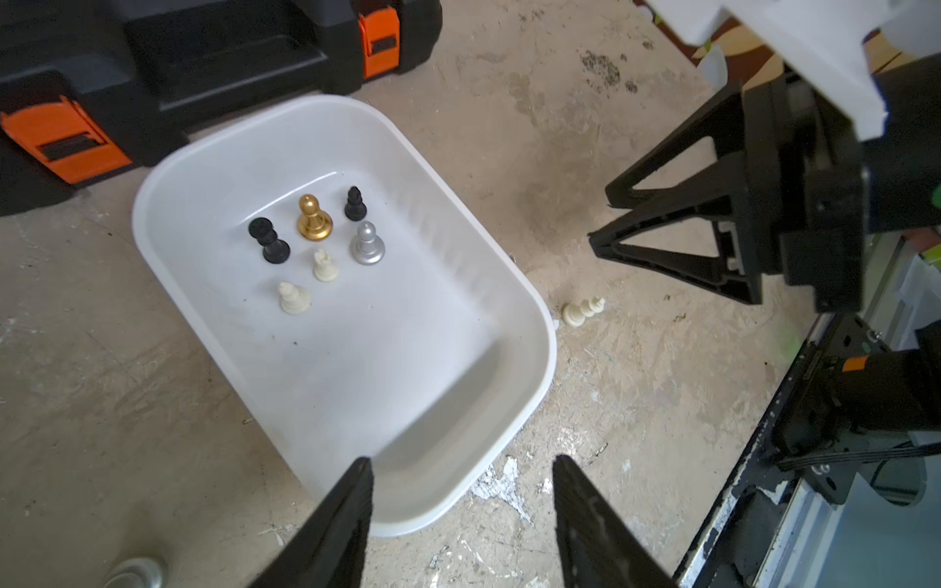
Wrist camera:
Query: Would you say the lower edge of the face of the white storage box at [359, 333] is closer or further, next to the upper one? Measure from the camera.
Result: Closer.
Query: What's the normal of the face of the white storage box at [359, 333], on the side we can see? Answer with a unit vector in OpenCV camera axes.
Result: [0.24, -0.32, -0.92]
